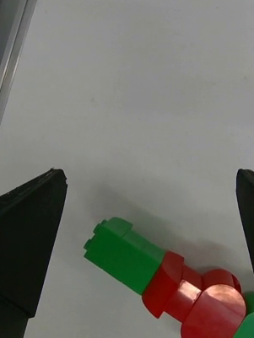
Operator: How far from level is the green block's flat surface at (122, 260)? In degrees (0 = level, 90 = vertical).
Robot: 4°.
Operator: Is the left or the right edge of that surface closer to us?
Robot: The right edge.
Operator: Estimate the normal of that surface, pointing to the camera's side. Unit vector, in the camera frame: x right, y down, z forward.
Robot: (-0.26, -0.03, -0.96)
